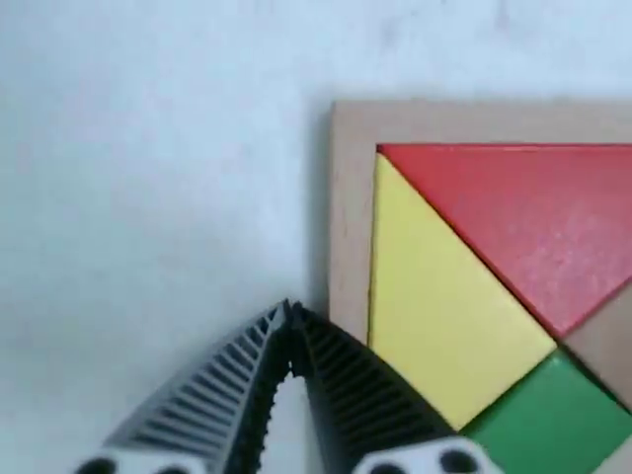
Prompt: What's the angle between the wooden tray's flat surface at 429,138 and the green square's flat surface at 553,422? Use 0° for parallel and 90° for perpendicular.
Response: 9°

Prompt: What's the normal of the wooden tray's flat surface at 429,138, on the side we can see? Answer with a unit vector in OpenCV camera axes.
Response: (0.06, 0.30, -0.95)

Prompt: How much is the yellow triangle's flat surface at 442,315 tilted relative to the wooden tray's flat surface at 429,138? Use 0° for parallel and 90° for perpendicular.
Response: 4°

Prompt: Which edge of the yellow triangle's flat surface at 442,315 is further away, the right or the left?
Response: the right edge

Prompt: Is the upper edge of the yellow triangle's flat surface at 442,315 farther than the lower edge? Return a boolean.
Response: false

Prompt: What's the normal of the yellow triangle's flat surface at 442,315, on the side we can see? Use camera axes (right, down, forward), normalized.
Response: (0.12, 0.27, -0.96)

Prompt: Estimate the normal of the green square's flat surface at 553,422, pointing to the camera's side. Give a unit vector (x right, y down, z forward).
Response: (0.05, 0.15, -0.99)

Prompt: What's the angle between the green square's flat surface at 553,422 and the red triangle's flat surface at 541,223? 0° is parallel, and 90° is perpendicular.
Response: 9°

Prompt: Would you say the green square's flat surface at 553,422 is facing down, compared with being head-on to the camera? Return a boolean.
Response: true

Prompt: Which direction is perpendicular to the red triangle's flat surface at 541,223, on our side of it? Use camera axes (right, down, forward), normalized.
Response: (0.06, 0.30, -0.95)

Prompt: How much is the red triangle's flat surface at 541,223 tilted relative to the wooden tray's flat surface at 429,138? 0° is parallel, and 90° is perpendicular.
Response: 0°

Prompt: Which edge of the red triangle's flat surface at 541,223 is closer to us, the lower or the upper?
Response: the upper edge

